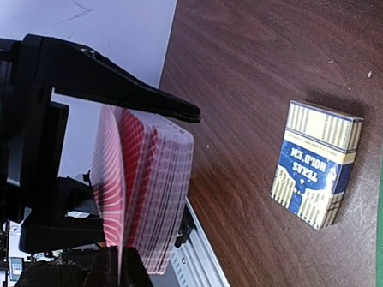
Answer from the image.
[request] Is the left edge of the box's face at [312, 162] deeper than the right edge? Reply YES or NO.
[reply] YES
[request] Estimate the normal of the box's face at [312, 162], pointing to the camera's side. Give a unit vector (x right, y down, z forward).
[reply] [-0.88, 0.03, -0.48]
